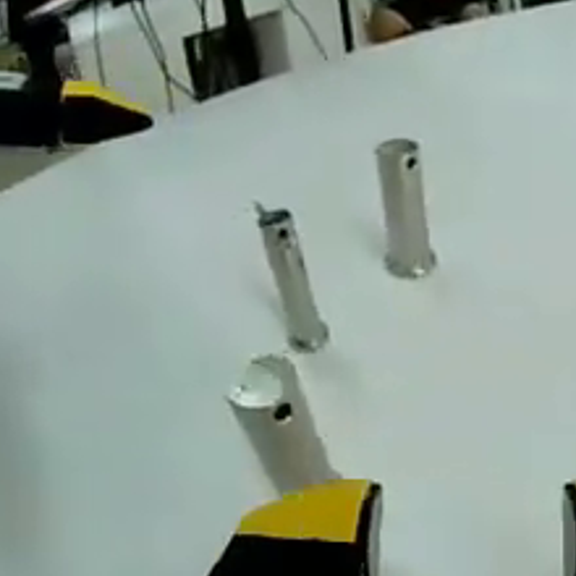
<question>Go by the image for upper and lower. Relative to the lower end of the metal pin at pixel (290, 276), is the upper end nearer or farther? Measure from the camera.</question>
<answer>Nearer.</answer>
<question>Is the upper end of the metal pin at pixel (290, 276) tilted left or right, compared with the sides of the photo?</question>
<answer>Left.</answer>
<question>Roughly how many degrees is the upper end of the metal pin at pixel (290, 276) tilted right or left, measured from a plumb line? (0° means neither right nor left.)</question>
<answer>Right by 1°.</answer>
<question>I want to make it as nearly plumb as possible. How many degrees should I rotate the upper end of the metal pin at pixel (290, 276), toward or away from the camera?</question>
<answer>Turn it toward the camera by 1°.</answer>
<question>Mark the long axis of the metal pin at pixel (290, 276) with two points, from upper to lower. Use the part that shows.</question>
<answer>(271, 201) and (312, 351)</answer>
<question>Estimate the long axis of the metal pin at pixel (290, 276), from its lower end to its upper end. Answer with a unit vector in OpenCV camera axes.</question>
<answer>[-0.23, -0.79, -0.57]</answer>
